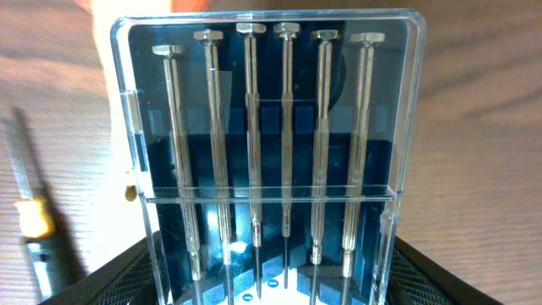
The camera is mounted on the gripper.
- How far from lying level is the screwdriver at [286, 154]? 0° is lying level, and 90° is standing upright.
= 4 degrees
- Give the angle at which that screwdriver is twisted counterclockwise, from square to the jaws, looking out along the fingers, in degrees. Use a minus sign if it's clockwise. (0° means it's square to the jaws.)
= 1
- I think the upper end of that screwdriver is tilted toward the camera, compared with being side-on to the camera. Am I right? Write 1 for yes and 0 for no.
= 1
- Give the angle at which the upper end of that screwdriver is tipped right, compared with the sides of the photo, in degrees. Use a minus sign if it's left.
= 0
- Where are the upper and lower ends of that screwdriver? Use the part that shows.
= [286, 22] and [286, 287]
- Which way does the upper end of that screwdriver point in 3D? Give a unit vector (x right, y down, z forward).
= [-0.02, -0.94, -0.34]
